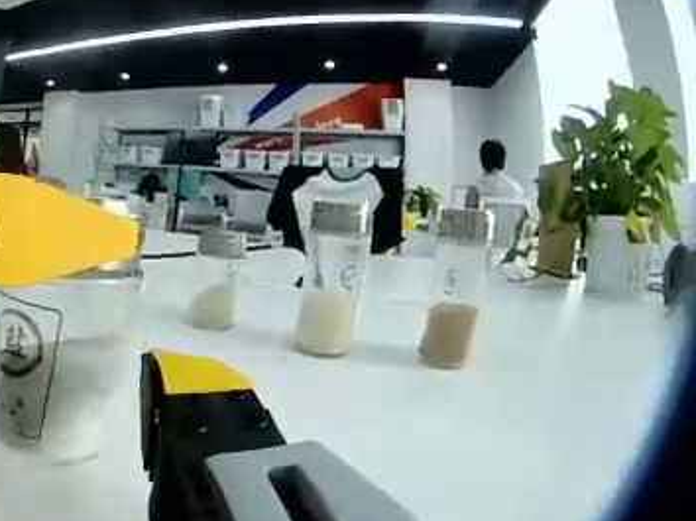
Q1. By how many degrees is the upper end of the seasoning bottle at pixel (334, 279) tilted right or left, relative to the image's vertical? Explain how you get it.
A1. Ends: upper (340, 202); lower (321, 356)
Result: right by 7 degrees

